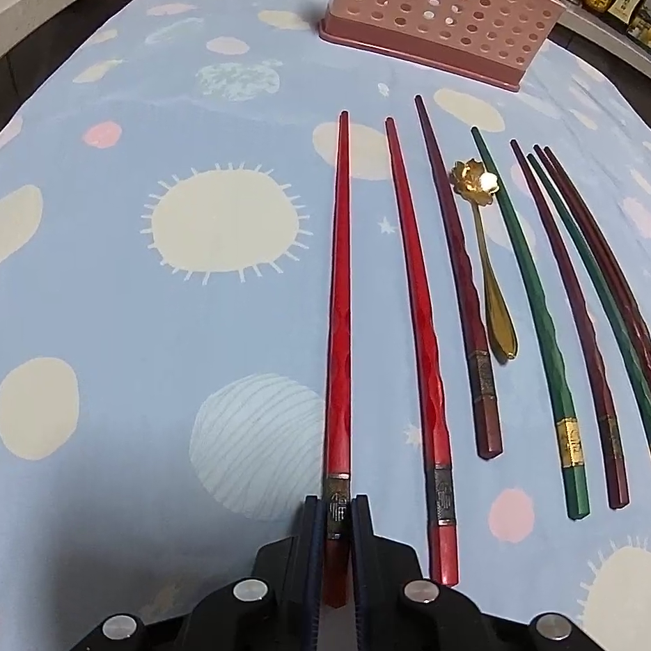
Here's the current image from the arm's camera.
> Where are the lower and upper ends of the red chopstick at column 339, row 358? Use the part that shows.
column 334, row 606 and column 344, row 111
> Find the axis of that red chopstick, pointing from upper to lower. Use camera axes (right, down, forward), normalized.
(-0.03, 0.85, -0.53)
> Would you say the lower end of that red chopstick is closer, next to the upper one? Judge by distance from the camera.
yes
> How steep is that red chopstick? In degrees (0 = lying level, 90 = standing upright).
1 degree
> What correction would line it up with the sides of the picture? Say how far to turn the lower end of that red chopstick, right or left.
turn it right by 1 degree
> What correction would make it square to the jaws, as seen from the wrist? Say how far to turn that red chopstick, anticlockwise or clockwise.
turn it anticlockwise by 1 degree
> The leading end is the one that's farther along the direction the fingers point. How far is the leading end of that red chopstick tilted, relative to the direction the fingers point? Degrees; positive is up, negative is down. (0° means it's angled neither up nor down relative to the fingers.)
52
